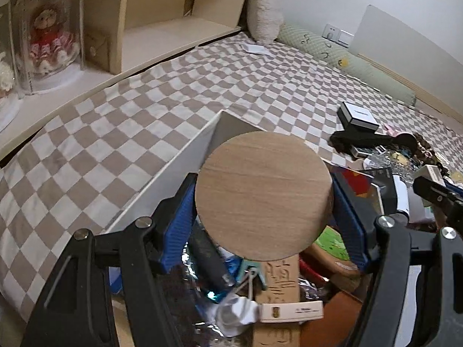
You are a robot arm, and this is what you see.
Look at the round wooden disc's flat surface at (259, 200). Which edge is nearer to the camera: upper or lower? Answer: Lower
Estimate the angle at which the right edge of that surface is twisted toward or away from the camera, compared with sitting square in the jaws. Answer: Away by 1 degree
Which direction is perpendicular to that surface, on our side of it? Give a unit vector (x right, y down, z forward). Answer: [-0.09, -0.36, -0.93]
